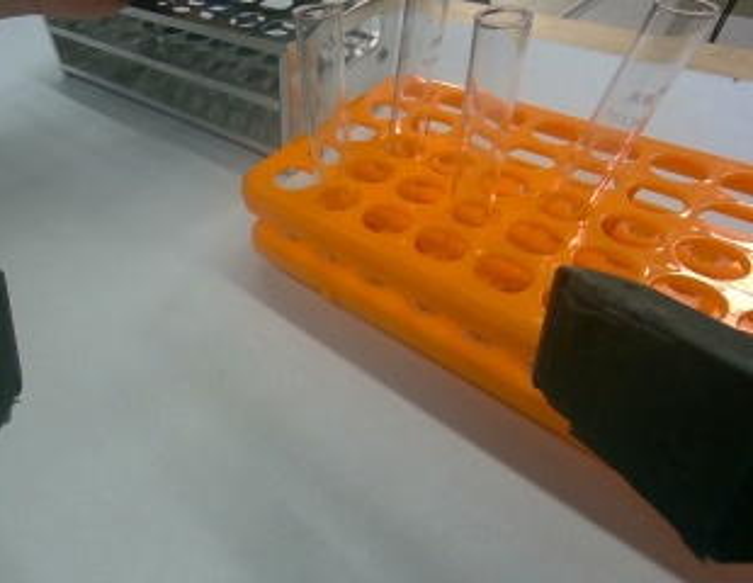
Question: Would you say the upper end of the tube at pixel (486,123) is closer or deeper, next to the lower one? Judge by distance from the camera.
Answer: Closer

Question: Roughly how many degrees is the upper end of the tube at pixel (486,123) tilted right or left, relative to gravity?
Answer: 4° left

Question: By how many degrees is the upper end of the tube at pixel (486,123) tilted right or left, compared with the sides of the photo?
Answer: 10° right

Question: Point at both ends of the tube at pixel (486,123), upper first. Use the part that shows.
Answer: (506,7) and (468,226)

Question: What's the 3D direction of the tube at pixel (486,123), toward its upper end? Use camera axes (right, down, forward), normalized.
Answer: [-0.01, -0.62, -0.78]

